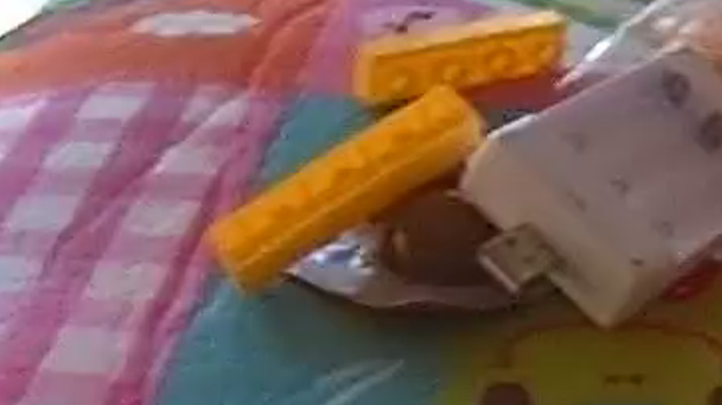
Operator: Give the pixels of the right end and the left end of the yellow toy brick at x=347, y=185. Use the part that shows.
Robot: x=476, y=110 and x=220, y=264
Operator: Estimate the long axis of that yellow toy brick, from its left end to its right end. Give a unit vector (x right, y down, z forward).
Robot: [0.86, -0.48, 0.18]
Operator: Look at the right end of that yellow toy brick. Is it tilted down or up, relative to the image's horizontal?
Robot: Up
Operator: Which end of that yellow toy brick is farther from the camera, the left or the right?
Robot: Right
